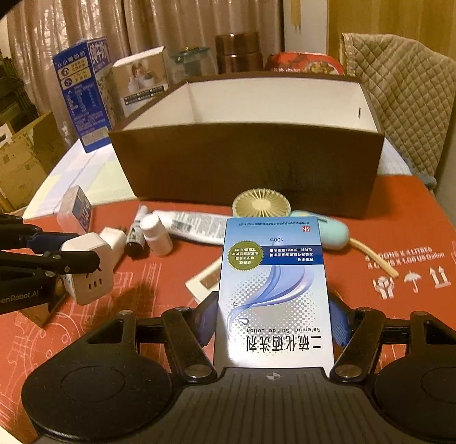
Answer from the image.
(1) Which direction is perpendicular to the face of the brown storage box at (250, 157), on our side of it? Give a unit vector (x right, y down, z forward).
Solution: (-0.30, 0.73, -0.62)
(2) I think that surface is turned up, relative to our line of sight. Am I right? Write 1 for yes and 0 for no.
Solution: 0
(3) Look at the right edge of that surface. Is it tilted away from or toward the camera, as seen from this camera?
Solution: toward
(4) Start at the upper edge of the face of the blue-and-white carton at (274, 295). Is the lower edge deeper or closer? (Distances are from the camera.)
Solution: closer
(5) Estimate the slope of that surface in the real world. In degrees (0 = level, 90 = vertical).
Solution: 6°
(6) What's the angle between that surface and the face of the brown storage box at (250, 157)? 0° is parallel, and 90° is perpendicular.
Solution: 86°
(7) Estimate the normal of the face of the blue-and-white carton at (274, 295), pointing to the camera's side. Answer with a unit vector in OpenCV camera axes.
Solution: (-0.18, -0.62, -0.77)
